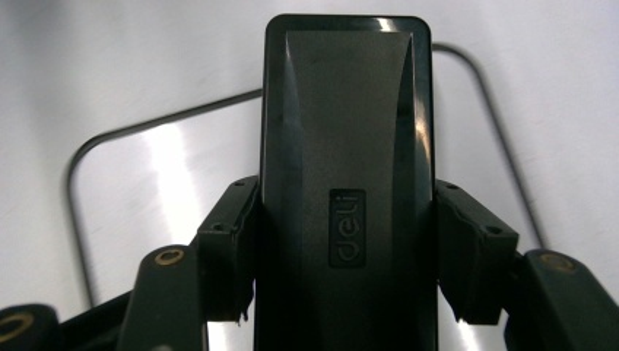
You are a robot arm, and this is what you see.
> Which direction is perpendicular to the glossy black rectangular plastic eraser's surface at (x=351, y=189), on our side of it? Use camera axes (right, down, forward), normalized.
(-0.03, -0.10, -0.99)
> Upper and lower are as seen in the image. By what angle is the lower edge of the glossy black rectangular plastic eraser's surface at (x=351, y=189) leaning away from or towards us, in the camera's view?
3° towards
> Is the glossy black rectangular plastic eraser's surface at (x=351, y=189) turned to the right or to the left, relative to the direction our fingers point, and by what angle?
3° left
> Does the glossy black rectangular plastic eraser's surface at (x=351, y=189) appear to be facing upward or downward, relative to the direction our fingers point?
up
